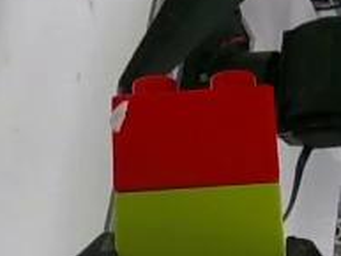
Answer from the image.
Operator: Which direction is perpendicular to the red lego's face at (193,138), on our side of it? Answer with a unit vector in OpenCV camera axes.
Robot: [-0.10, -0.28, -0.95]
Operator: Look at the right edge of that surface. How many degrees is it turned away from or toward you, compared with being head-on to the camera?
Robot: Toward me by 4 degrees
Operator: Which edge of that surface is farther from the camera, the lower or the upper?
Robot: The upper edge
